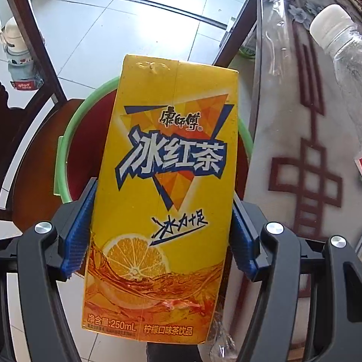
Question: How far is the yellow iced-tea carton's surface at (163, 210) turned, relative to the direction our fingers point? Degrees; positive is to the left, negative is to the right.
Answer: -1

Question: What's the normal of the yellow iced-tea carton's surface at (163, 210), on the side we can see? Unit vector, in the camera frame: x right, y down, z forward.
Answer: x=0.11, y=-0.06, z=-0.99

